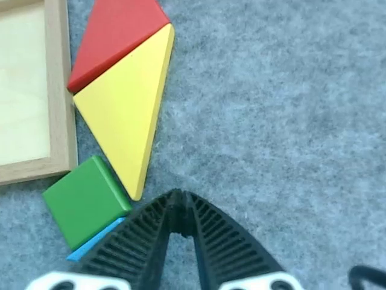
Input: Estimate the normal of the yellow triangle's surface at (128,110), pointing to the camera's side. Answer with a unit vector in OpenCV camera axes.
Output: (-0.21, -0.18, -0.96)
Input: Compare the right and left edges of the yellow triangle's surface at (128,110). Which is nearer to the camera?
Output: Right.
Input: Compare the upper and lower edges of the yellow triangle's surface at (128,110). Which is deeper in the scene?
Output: Upper.
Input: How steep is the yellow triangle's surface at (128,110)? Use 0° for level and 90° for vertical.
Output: 3°.
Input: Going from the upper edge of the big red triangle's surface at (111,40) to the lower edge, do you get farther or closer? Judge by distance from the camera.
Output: Closer.
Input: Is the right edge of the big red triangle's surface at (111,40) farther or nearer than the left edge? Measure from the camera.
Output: Nearer.
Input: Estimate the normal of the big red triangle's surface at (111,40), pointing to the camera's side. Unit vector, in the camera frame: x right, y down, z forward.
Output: (-0.18, -0.18, -0.97)
